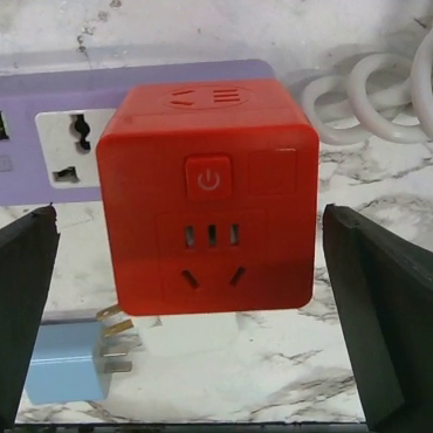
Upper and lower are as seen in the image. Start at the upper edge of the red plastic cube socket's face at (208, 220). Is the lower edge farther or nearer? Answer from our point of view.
farther
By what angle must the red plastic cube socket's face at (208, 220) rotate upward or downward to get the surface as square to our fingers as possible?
turn it downward by 30 deg
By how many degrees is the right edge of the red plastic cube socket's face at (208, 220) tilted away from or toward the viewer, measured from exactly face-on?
away from the viewer by 3 deg
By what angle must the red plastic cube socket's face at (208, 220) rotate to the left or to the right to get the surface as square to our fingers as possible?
turn it to the left by 3 deg
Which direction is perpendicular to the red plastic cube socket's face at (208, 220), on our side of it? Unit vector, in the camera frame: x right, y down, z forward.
(0.06, 0.46, -0.89)
